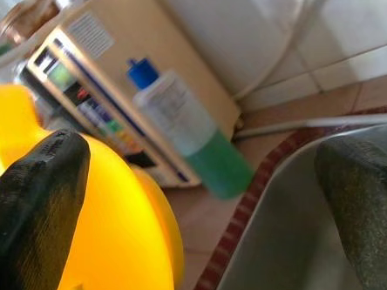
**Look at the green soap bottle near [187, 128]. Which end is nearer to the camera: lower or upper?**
upper

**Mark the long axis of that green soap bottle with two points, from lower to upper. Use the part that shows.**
[242, 192] and [133, 66]

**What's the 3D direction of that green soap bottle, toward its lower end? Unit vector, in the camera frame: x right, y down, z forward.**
(0.62, 0.71, 0.34)

